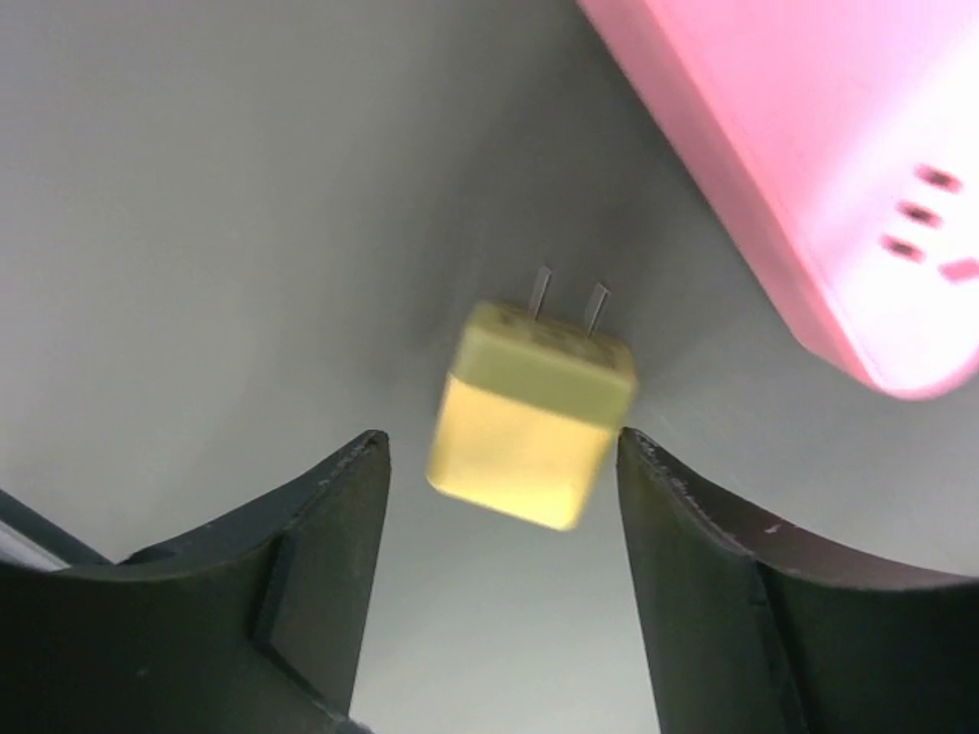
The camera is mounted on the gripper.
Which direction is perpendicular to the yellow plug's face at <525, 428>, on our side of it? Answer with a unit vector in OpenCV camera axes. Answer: x=-0.11, y=0.36, z=-0.93
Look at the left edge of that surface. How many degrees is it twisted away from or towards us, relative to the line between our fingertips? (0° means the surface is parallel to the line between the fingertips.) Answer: Away from us by 4 degrees
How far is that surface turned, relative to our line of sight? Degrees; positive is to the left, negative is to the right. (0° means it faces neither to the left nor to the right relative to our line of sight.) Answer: 3
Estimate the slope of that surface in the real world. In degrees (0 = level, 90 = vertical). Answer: 1 degree
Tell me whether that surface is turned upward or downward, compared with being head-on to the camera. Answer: Downward
